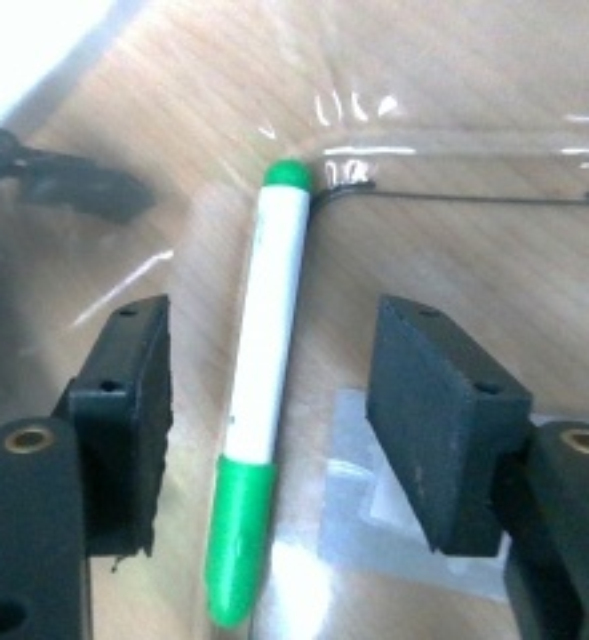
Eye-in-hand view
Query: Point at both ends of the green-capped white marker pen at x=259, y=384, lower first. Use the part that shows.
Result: x=227, y=626 and x=288, y=160
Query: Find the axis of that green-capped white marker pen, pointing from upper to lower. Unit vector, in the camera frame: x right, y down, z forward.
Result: (-0.12, 0.99, -0.08)
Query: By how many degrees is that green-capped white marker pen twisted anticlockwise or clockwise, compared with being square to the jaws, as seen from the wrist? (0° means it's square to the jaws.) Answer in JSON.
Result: {"direction": "clockwise", "degrees": 8}
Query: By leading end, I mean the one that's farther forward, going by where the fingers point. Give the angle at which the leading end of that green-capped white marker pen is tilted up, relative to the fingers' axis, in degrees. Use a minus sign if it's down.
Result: 69
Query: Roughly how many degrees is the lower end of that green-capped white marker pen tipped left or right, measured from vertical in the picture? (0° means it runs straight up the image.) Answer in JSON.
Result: {"direction": "left", "degrees": 7}
